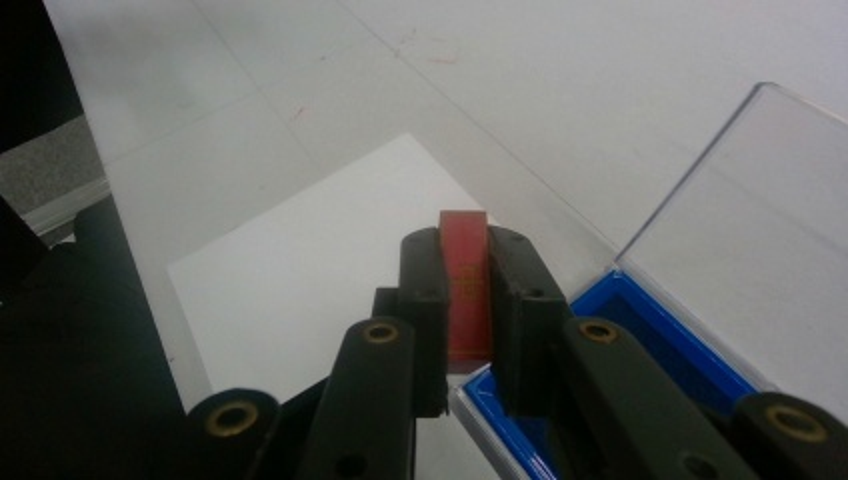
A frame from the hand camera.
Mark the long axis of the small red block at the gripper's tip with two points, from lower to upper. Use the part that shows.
column 474, row 372 and column 463, row 209
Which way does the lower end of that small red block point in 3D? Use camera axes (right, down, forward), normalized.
x=0.02, y=0.90, z=-0.44
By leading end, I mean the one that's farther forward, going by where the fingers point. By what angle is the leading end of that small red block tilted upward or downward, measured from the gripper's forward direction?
up by 46 degrees
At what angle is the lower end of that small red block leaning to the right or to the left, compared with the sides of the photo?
right by 4 degrees
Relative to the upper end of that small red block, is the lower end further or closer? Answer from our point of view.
closer
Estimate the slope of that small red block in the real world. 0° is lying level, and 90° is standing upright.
6 degrees
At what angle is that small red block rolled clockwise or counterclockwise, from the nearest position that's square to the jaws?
CCW by 2 degrees
